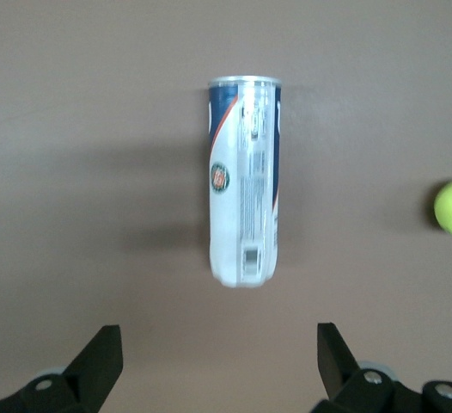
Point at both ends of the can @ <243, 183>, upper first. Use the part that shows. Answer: <244, 75> and <241, 287>
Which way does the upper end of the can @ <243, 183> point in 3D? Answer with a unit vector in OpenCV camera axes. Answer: [0.00, -0.98, -0.21]
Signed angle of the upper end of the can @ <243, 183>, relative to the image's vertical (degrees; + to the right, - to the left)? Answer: 1
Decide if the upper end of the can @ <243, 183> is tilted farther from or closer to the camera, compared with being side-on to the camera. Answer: Closer to the camera.
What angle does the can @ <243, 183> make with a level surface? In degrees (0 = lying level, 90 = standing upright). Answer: 0°.
